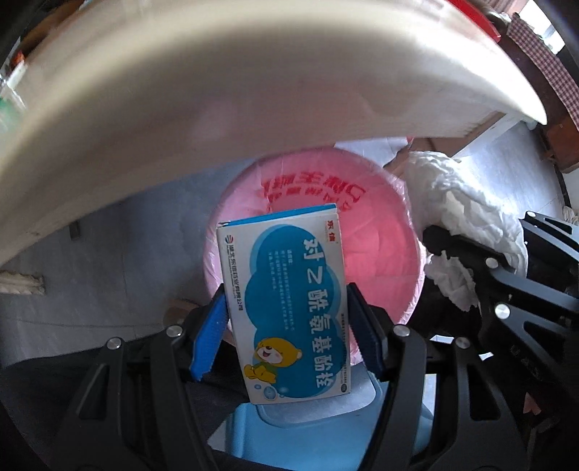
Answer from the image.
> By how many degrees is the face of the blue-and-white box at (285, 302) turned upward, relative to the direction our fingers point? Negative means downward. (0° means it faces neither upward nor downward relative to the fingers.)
18
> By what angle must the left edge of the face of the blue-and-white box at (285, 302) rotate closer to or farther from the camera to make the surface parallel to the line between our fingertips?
Turn it closer to the camera by 1 degree
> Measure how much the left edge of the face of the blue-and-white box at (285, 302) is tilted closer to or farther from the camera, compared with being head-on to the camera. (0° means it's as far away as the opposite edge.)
Farther by 1 degree
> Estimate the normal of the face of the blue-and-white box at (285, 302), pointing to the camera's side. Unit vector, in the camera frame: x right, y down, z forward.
x=-0.01, y=-0.04, z=-1.00
